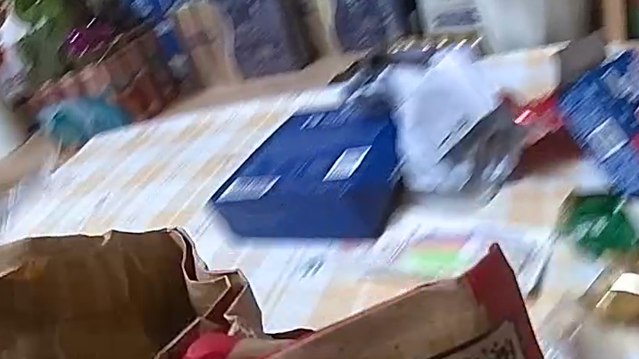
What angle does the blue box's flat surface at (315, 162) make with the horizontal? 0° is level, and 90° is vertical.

1 degree.

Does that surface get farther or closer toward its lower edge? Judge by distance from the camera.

Closer.

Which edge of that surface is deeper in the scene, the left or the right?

Left.

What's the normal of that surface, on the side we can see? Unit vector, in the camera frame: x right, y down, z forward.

(-0.27, -0.84, -0.46)

